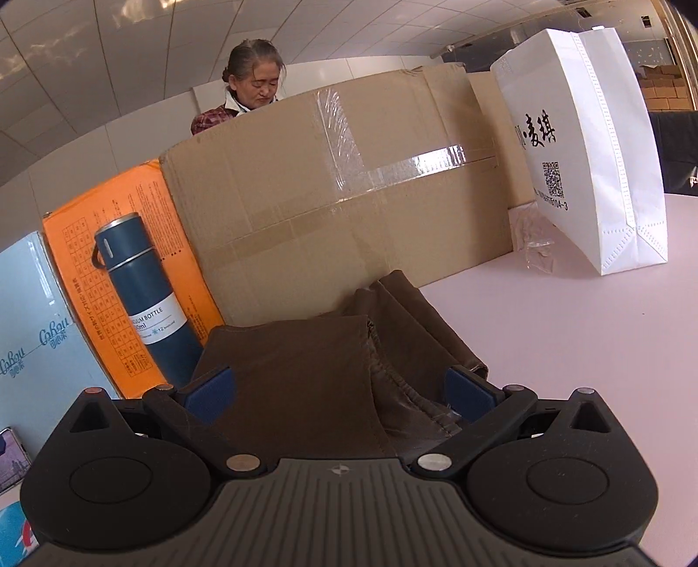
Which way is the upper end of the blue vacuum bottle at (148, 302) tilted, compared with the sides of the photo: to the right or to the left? Left
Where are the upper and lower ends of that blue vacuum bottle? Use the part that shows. (109, 222) and (195, 378)
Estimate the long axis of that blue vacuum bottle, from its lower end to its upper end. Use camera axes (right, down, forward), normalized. [-0.35, -0.87, -0.35]
